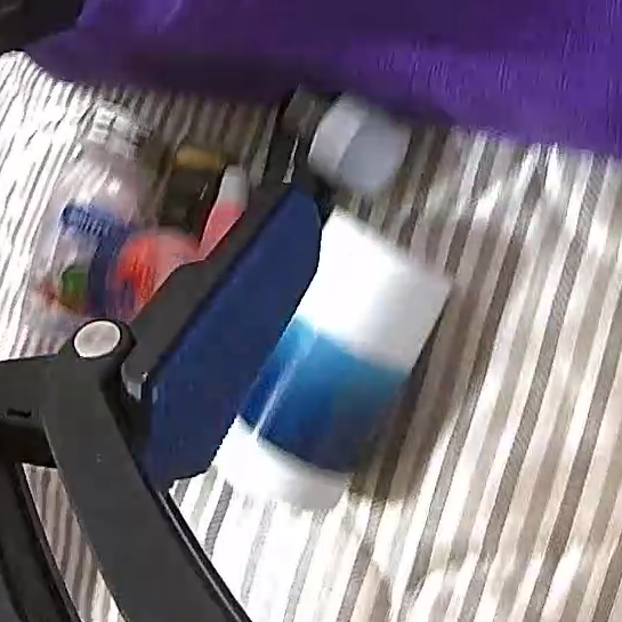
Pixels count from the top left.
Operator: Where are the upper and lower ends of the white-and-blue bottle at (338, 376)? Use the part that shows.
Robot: (401, 242) and (278, 508)
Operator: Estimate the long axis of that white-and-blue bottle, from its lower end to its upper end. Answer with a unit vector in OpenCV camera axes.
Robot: (0.43, -0.86, -0.27)
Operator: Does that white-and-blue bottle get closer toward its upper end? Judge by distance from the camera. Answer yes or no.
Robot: yes
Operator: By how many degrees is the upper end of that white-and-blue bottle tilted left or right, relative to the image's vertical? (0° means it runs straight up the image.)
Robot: 25° right
